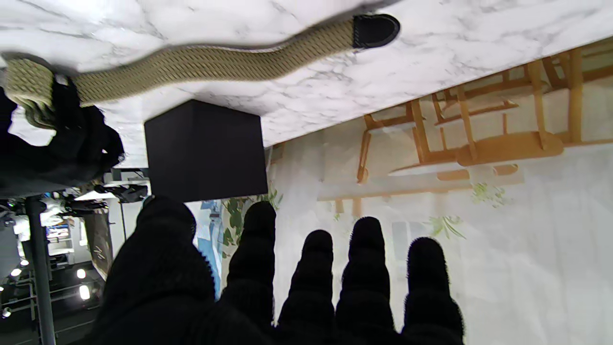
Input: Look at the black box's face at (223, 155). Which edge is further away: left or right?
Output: right
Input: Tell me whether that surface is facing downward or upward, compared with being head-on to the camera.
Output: up
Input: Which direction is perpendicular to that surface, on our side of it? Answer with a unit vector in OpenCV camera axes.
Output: x=0.81, y=-0.09, z=-0.57
